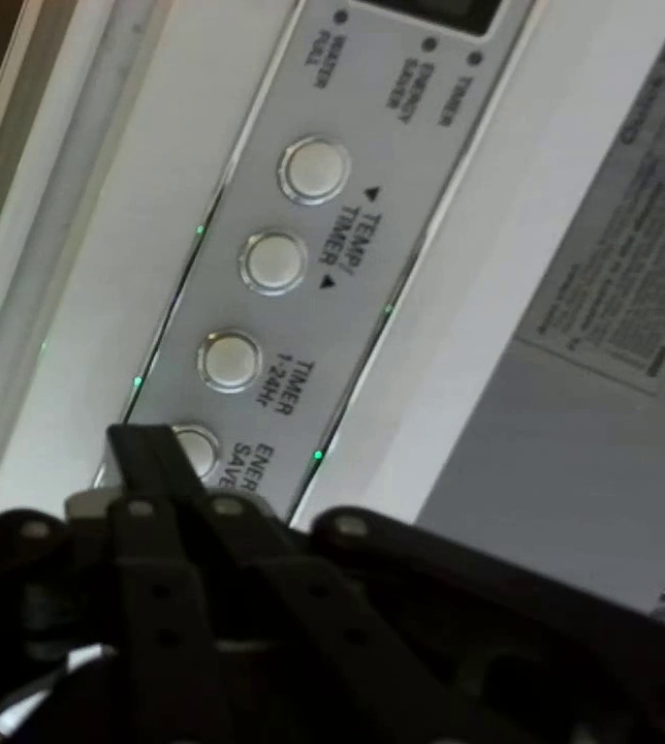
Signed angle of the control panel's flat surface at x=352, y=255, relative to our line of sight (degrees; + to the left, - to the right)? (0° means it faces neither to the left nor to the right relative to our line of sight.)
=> -11
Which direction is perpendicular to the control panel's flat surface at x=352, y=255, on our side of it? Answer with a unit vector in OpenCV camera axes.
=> [0.17, 0.12, -0.98]
